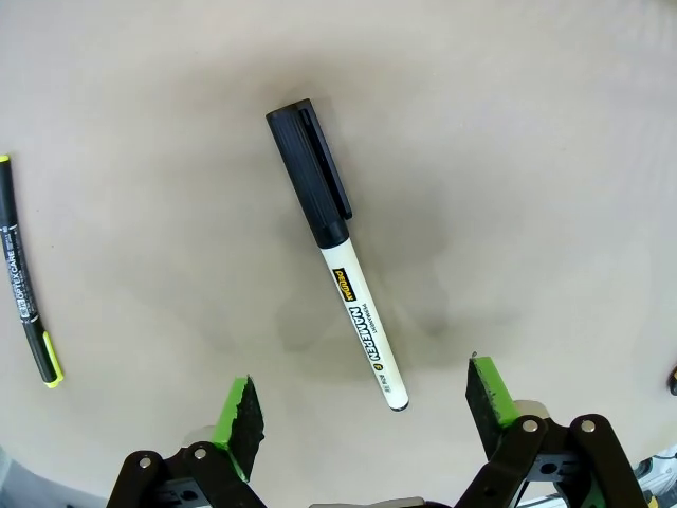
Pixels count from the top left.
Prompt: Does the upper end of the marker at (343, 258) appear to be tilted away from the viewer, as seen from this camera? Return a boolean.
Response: false

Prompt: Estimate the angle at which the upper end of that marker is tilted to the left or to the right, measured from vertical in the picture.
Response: left by 20 deg

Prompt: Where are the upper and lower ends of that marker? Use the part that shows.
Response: (287, 106) and (398, 411)

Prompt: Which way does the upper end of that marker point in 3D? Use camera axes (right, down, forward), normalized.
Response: (-0.32, -0.86, -0.39)

